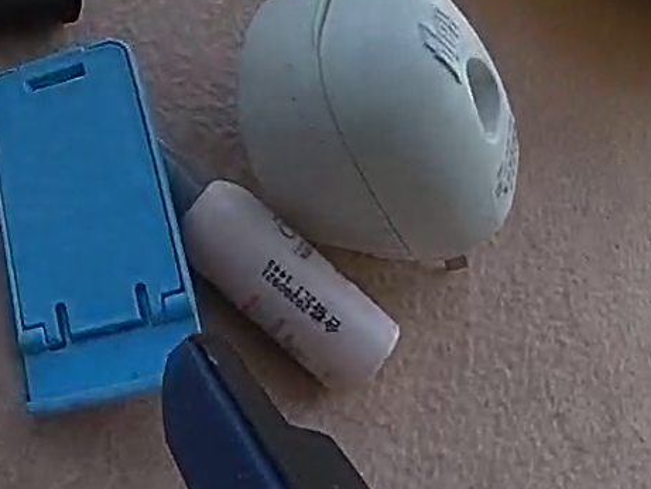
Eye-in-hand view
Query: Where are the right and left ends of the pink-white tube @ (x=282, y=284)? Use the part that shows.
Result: (x=377, y=372) and (x=184, y=197)
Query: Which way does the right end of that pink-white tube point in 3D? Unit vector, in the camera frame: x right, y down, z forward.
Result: x=0.76, y=0.65, z=0.07
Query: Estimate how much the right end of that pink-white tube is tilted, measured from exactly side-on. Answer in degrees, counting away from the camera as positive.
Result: 4
